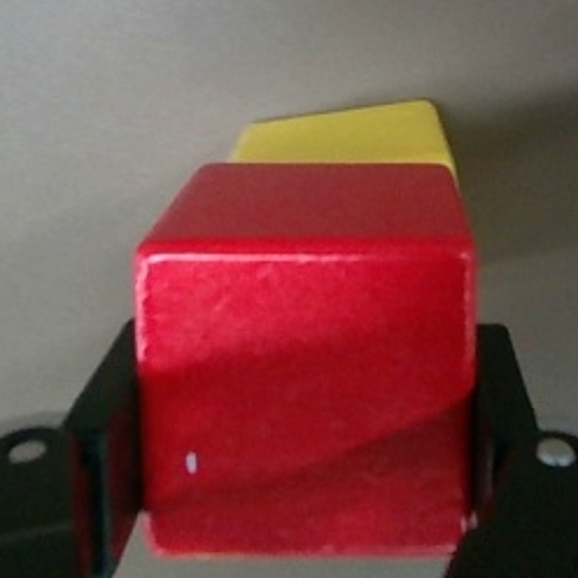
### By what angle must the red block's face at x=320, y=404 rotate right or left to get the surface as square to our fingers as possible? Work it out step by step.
Normal (right, down, forward): (-0.11, 0.35, -0.93)
Fingers: (0.09, -0.36, 0.93)
Result: Turn it right by 1 degree.

